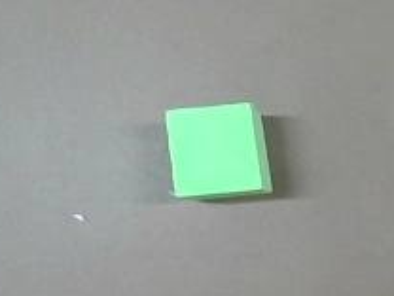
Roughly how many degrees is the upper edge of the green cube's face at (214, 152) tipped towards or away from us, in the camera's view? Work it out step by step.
Normal (right, down, forward): x=-0.17, y=-0.10, z=-0.98
Result: 6 degrees away from us.

